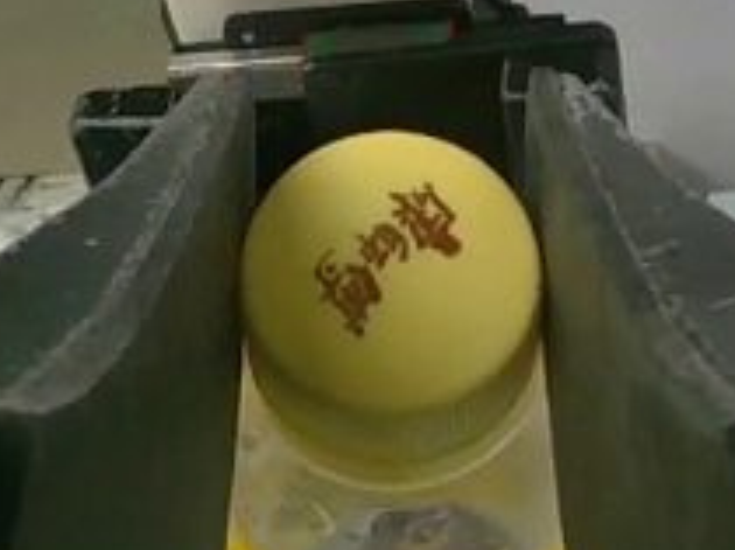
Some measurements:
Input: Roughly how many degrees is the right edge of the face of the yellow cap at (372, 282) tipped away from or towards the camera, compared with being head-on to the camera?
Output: 2 degrees towards
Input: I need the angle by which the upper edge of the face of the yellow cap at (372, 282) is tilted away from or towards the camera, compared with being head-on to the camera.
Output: 8 degrees away
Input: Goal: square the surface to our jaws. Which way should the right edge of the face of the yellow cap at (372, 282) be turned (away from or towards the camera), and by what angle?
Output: 0 degrees
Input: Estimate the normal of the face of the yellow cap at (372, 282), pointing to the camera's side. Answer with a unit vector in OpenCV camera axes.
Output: (-0.03, -0.15, -0.99)
